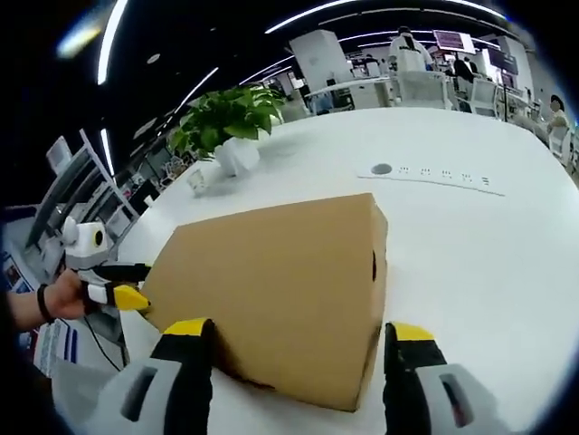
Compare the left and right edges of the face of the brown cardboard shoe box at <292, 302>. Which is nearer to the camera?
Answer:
Right.
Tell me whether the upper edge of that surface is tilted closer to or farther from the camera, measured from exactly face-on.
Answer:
Farther.
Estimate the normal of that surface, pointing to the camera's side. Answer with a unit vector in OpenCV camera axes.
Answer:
[-0.40, -0.72, -0.57]
